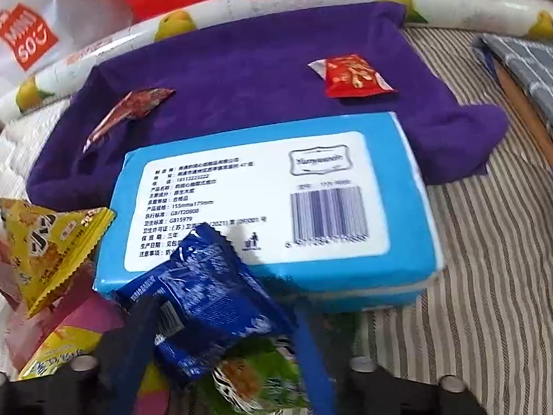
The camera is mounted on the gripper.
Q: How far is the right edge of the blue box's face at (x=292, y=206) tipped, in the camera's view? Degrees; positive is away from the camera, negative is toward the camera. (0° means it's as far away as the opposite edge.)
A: -7
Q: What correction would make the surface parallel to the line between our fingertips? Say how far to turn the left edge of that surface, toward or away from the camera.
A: Turn it 17 degrees toward the camera
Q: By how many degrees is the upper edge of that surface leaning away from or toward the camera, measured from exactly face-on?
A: 31 degrees away from the camera
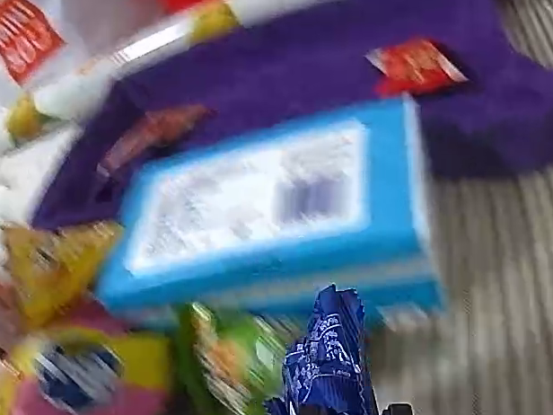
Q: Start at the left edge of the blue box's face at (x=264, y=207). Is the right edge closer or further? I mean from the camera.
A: Closer
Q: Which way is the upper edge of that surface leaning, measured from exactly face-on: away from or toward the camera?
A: Away from the camera
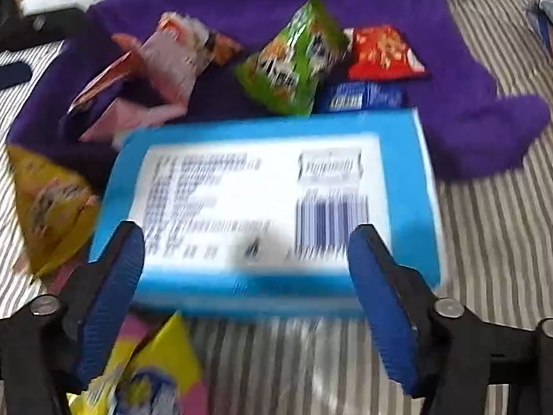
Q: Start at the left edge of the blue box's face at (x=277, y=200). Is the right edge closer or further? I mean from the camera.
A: Closer
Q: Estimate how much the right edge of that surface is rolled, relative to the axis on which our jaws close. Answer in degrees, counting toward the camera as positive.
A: 12
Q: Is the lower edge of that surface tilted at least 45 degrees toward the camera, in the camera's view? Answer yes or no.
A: No
